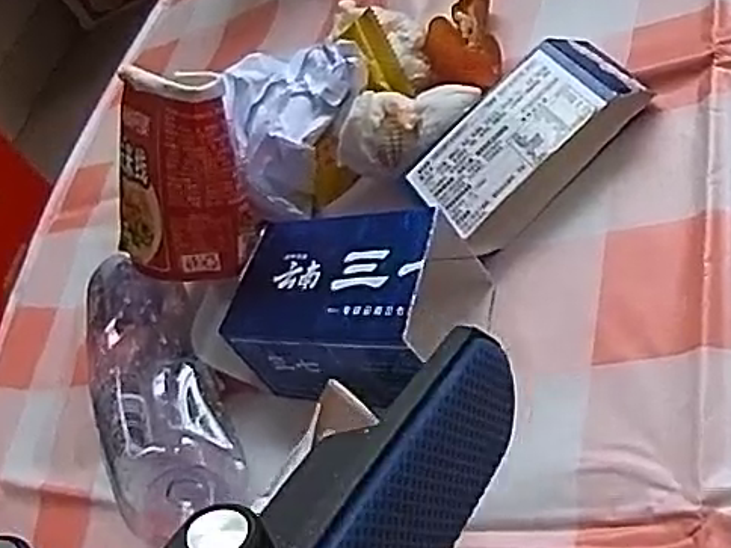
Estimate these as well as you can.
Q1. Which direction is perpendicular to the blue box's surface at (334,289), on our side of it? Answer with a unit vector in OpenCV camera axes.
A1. [-0.61, -0.52, -0.60]

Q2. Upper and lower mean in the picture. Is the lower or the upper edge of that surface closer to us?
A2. lower

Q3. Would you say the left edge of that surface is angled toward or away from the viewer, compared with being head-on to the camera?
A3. away

